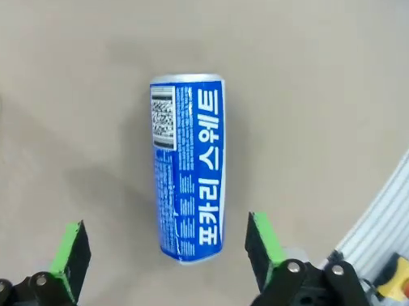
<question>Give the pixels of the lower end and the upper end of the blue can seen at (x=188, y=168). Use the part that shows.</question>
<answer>(x=189, y=263) and (x=184, y=74)</answer>
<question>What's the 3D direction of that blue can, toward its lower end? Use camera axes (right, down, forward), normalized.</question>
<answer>[0.02, 0.97, 0.23]</answer>
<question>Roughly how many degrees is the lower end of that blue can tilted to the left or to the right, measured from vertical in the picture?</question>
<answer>2 deg right</answer>
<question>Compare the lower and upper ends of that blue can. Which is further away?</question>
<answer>Lower</answer>
